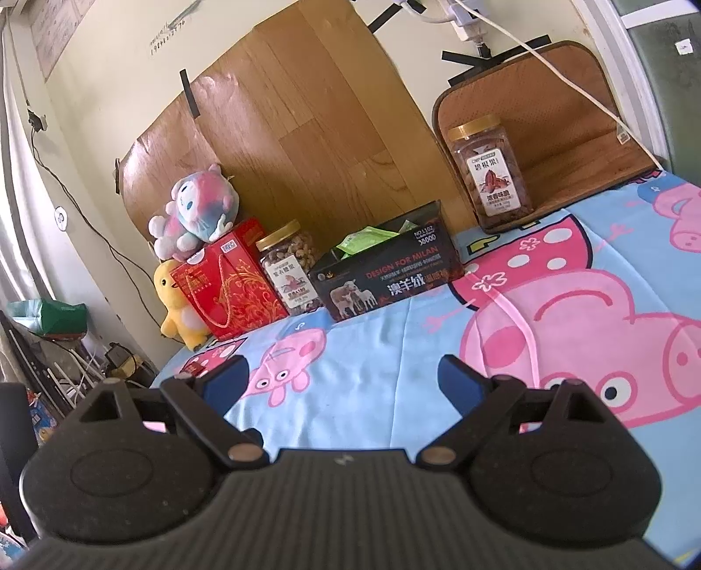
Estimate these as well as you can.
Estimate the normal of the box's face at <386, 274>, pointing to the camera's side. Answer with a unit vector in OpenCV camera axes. x=-0.25, y=0.43, z=-0.87
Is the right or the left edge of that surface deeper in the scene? left
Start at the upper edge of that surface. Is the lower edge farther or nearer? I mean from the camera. farther
